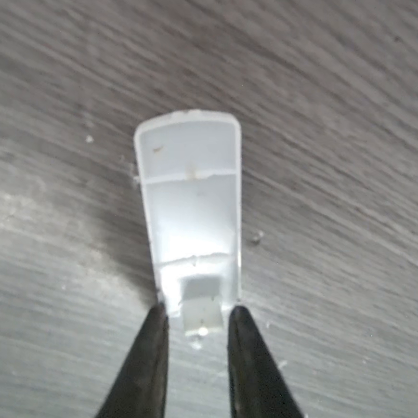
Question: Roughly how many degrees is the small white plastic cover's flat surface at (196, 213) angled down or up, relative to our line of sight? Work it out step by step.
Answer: Normal (right, down, forward): [0.12, 0.51, -0.85]
Result: 32 degrees down

